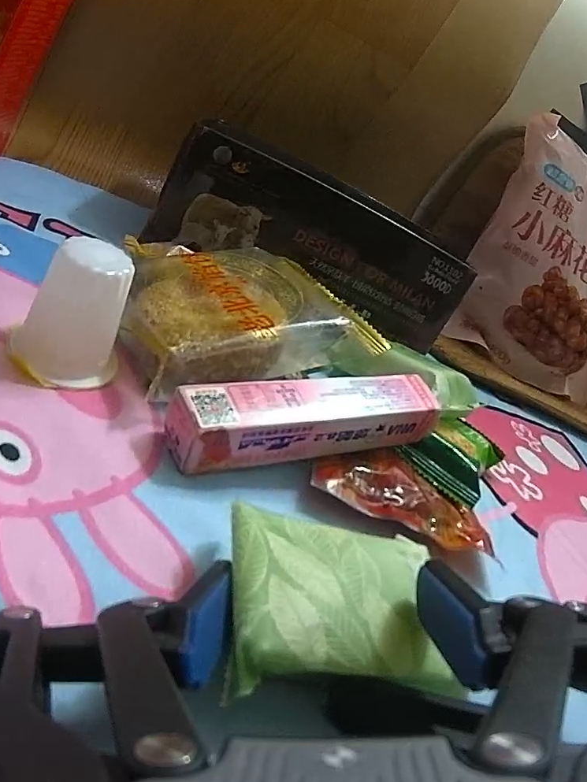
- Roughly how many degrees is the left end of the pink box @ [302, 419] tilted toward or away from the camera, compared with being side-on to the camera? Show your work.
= Ends: left [165, 433]; right [438, 406]
Axis, right to left (right, down, forward): (-0.82, 0.05, -0.57)
Result: 37 degrees toward
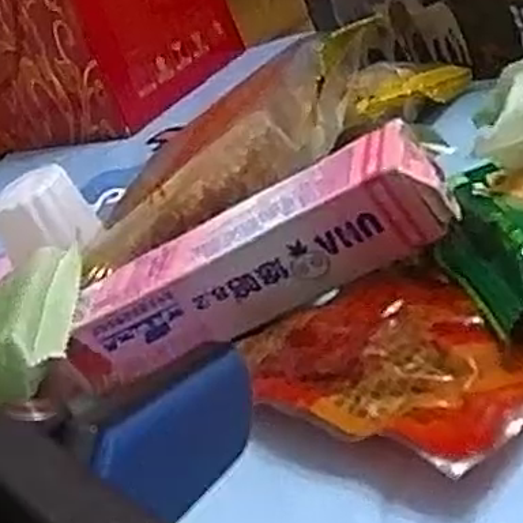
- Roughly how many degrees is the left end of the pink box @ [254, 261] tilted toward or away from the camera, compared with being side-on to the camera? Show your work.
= Ends: left [72, 353]; right [437, 169]
Axis, right to left (right, down, forward): (-0.78, 0.39, 0.49)
Result: 31 degrees away
